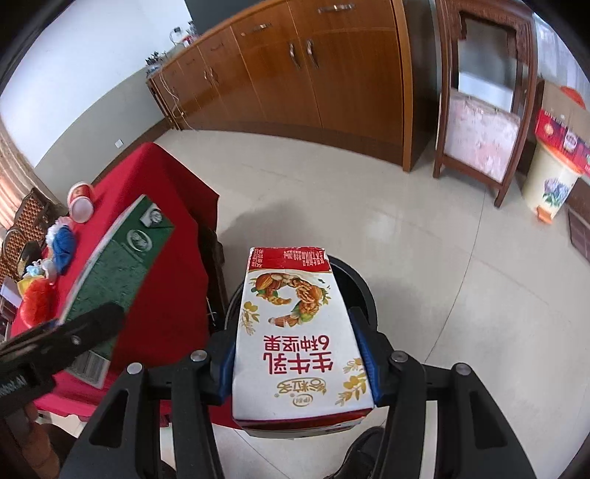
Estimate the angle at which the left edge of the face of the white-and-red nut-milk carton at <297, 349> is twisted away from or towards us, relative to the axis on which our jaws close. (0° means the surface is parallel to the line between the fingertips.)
towards us by 1 degree

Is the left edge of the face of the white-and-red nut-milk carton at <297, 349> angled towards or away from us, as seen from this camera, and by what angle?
towards us by 1 degree

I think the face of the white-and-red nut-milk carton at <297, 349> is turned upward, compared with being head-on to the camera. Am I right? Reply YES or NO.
YES

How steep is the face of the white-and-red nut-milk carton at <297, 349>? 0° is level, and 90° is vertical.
26 degrees

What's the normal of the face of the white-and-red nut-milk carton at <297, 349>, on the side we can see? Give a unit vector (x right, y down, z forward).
x=0.01, y=-0.85, z=-0.52

